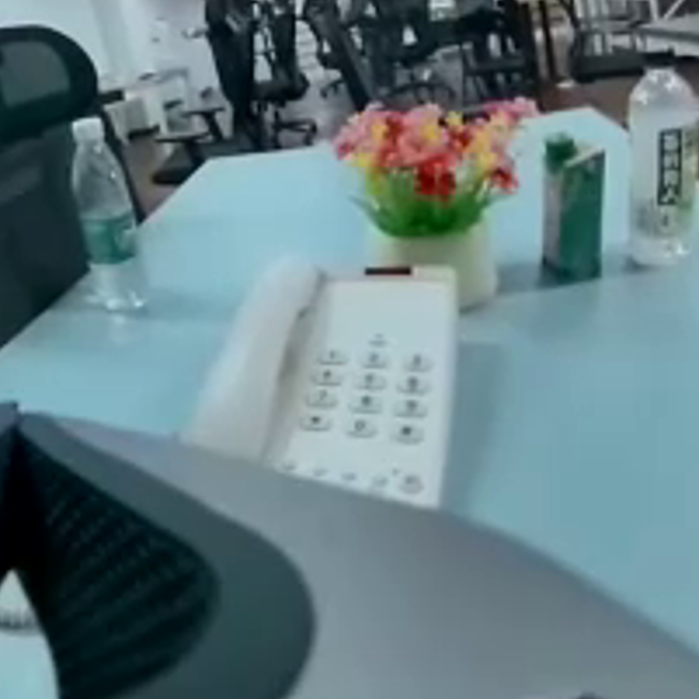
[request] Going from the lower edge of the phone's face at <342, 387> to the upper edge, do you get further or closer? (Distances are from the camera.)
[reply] further
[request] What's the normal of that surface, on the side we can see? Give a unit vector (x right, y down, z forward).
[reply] [-0.08, -0.64, -0.76]
